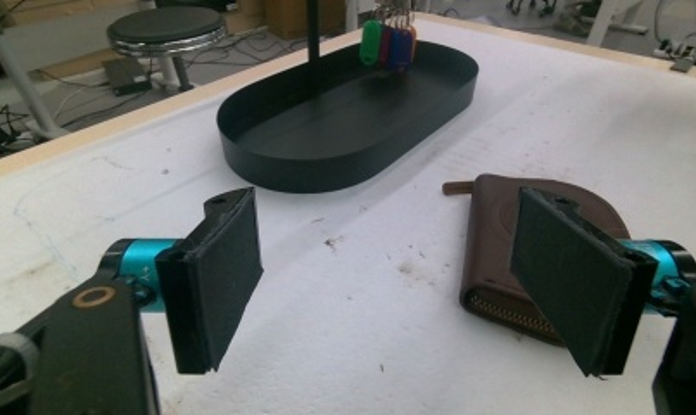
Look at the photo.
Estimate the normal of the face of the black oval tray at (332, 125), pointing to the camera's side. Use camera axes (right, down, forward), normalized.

x=0.01, y=-0.74, z=-0.67

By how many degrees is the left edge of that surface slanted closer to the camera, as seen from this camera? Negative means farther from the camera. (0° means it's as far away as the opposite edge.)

-2

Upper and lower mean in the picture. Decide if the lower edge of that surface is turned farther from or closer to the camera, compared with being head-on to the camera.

closer

